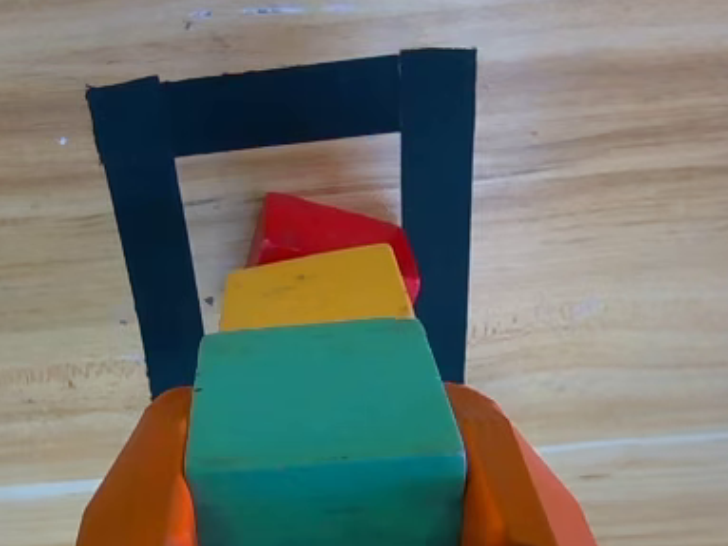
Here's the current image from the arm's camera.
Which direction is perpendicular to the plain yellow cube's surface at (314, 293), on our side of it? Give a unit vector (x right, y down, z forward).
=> x=-0.14, y=-0.86, z=-0.49
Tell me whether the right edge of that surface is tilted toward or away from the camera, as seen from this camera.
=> toward the camera
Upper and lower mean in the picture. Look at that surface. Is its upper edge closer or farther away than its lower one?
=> farther away
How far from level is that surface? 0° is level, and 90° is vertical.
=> 84°
